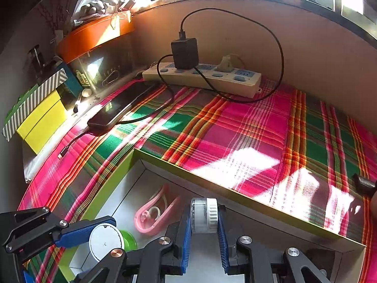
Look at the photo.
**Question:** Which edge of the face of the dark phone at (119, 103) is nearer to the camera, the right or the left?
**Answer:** The right edge

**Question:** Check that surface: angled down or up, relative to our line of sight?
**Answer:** Up

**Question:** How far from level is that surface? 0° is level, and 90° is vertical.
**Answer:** 1 degree

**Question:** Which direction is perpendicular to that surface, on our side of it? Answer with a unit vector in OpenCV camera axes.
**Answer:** (-0.13, -0.71, -0.69)

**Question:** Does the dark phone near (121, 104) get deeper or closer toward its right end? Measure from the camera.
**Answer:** Deeper

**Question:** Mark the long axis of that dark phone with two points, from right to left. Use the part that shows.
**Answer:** (155, 78) and (90, 133)

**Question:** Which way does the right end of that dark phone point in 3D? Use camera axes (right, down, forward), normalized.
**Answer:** (0.45, -0.67, 0.59)

